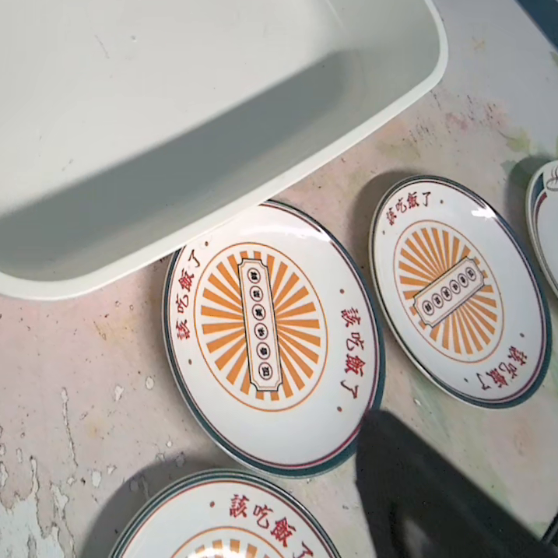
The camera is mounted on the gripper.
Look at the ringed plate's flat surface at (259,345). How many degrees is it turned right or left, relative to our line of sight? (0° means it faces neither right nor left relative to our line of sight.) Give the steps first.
Normal (right, down, forward): [0.56, -0.19, -0.81]
Result: 32° right
